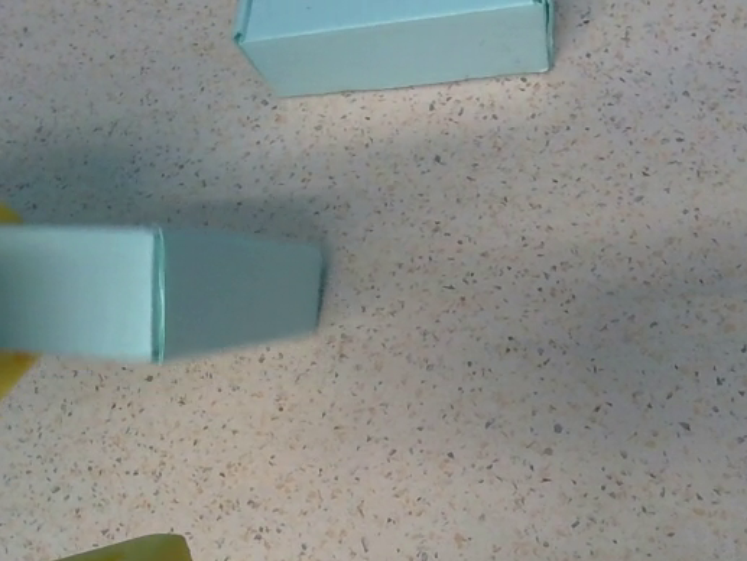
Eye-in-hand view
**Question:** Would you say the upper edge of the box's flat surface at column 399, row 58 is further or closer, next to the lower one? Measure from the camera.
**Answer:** Closer.

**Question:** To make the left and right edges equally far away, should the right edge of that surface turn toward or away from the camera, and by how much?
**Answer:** Turn it away from the camera by 10°.

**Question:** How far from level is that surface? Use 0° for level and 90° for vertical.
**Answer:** 88°.

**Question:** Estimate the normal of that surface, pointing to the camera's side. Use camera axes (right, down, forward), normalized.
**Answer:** [-0.12, 0.92, -0.37]

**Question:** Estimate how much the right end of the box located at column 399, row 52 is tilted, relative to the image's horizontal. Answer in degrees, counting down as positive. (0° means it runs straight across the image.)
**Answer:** -4

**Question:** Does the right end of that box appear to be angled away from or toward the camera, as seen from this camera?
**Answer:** Toward.

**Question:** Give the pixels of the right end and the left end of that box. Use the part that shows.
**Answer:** column 552, row 42 and column 240, row 62

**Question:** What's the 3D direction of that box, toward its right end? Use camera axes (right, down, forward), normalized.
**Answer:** [0.95, 0.00, -0.32]

